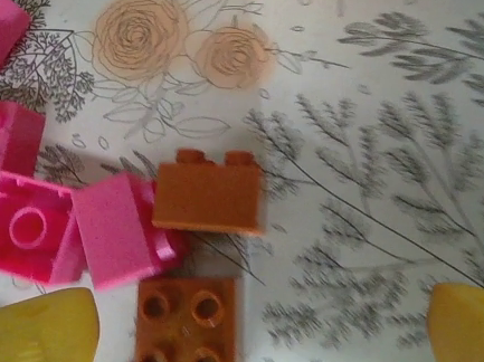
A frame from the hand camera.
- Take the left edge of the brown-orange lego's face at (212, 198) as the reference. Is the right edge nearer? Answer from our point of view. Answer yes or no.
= yes
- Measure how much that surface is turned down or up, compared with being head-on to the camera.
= 8 degrees up
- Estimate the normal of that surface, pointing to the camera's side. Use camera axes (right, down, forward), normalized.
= (-0.13, -0.17, -0.98)
